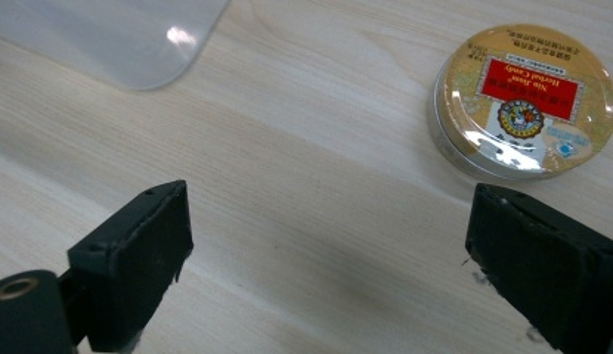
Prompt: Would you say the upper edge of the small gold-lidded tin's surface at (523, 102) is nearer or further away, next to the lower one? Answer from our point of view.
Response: further away

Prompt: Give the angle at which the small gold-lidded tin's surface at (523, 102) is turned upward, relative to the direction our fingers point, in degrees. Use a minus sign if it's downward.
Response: 31

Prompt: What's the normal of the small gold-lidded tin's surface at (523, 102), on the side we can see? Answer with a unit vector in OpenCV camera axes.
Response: (-0.05, -0.22, -0.97)

